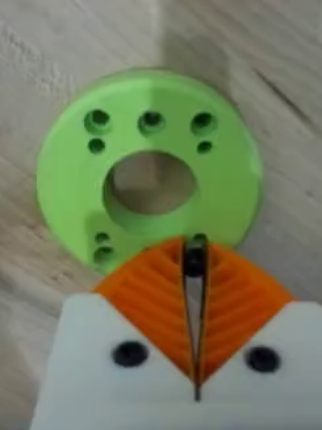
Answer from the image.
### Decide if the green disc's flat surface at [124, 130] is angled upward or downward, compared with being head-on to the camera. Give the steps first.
Normal (right, down, forward): x=-0.02, y=0.47, z=-0.88
Result: Down.

